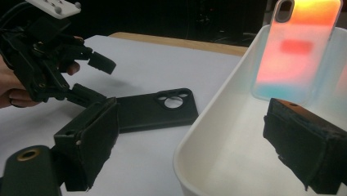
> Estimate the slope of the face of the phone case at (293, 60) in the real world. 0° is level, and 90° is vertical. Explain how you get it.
Normal (right, down, forward): x=-0.43, y=0.11, z=-0.90
Up: x=-0.12, y=-0.78, z=-0.61
Result: 59°
